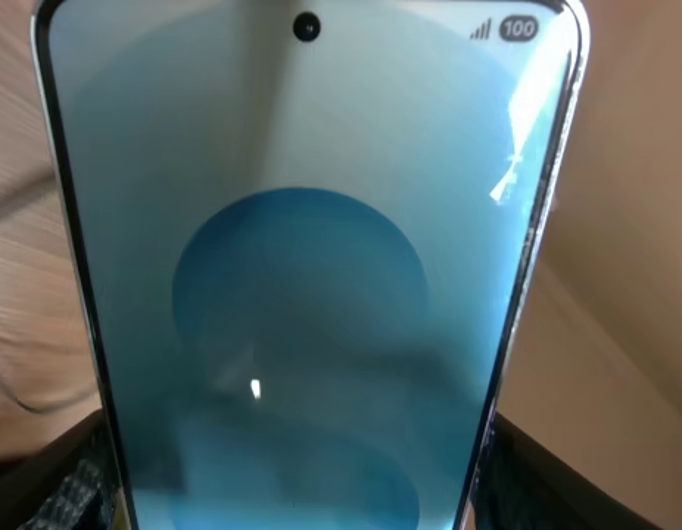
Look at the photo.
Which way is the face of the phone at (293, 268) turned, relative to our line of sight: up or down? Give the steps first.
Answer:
Normal (right, down, forward): (0.04, 0.39, -0.92)
Result: down
